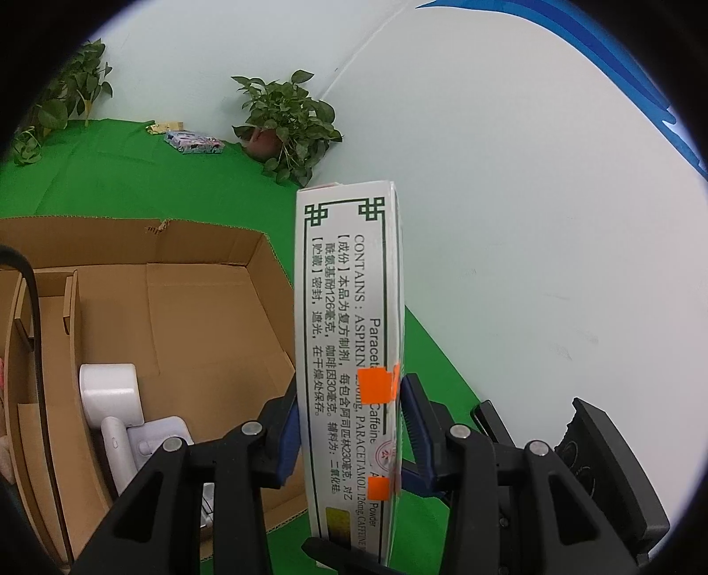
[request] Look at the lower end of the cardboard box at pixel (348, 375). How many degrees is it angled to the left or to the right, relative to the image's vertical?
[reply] Right by 1°.
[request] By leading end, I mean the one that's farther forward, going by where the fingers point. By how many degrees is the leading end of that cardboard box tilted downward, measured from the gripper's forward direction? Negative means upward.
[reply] -74
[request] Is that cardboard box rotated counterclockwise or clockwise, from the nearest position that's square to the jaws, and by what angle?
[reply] CCW by 1°.
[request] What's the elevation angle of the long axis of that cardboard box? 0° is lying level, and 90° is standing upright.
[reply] 40°.
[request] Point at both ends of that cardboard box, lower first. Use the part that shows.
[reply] (355, 565) and (345, 181)
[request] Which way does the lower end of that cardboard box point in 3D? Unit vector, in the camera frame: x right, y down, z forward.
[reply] x=0.02, y=1.00, z=-0.08
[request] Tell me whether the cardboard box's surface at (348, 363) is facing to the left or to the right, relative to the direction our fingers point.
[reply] Left.
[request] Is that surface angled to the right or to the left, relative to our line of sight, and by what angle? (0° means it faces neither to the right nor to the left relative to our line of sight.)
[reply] Left by 16°.
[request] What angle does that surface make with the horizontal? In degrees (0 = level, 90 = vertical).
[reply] 70°.
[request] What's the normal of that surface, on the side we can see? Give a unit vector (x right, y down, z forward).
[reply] x=-0.25, y=-0.07, z=-0.97
